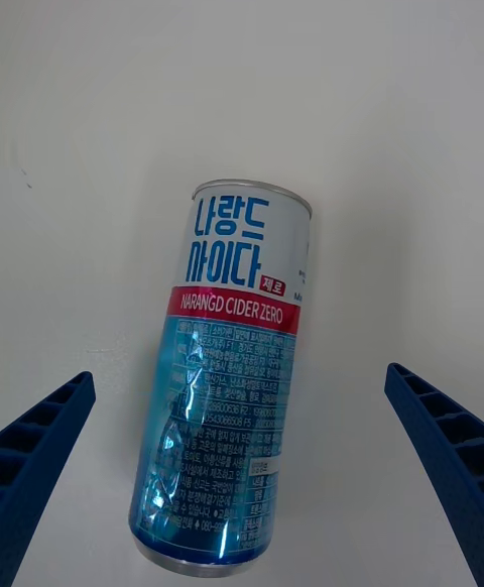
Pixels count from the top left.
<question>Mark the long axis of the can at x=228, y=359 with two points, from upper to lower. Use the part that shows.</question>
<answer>x=261, y=182 and x=188, y=575</answer>
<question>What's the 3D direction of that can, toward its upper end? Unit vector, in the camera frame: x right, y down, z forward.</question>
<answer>[0.18, -0.97, 0.15]</answer>
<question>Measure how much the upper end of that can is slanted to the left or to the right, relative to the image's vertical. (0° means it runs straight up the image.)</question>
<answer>to the right by 10 degrees</answer>
